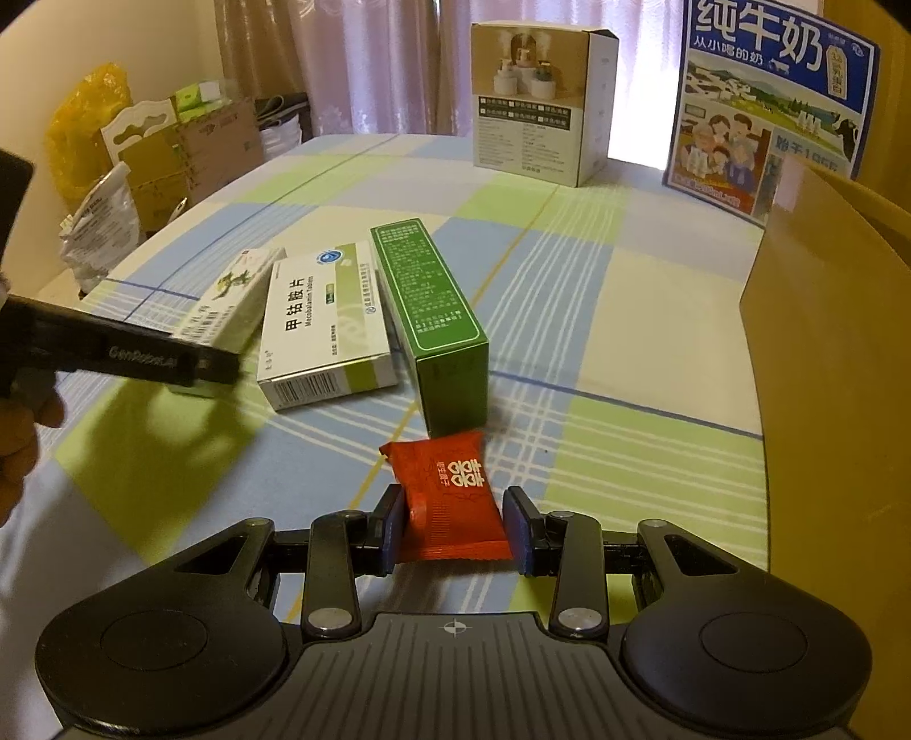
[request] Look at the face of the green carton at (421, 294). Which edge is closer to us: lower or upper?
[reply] Lower.
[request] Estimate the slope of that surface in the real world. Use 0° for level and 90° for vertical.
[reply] 3 deg.
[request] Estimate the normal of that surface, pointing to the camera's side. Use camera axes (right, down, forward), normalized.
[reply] x=-0.07, y=-0.67, z=-0.74
